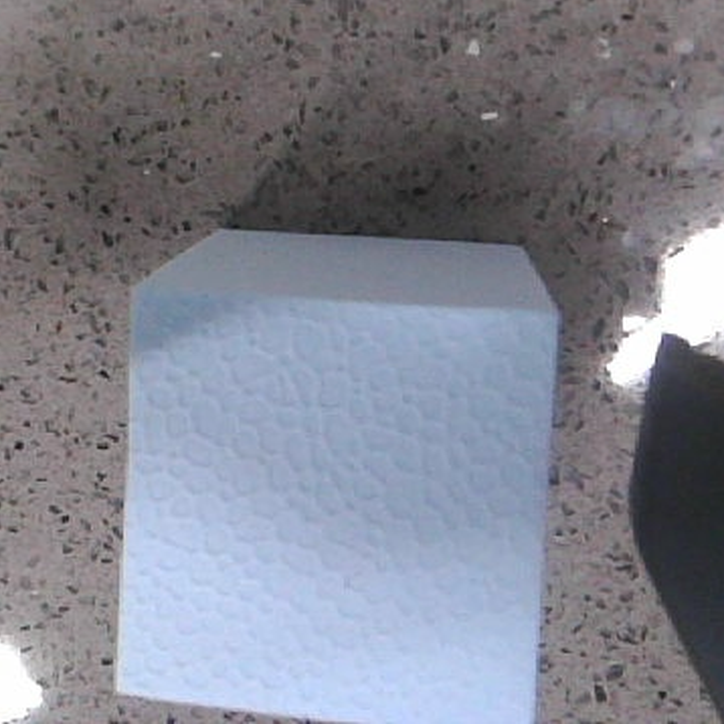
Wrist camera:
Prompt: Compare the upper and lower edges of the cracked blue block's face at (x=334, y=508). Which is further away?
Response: The lower edge

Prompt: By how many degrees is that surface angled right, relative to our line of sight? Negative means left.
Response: -6

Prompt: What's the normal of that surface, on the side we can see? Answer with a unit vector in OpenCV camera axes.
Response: (-0.07, 0.24, -0.97)

